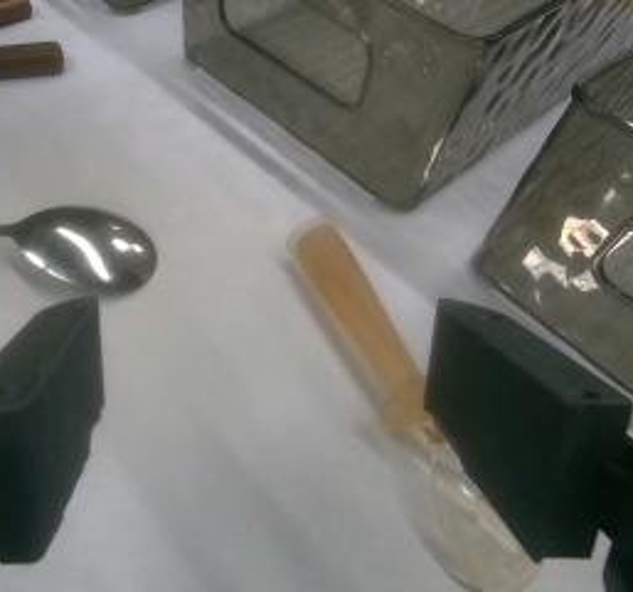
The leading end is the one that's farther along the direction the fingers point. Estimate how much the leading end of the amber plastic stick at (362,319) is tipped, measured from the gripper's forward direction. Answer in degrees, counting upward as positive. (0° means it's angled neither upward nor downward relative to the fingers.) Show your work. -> Ends: upper (306,225); lower (421,419)
Axis, lower to upper (right, down, forward): [-0.43, -0.79, 0.44]
Fingers: [-0.18, -0.29, 0.94]
Result: 40
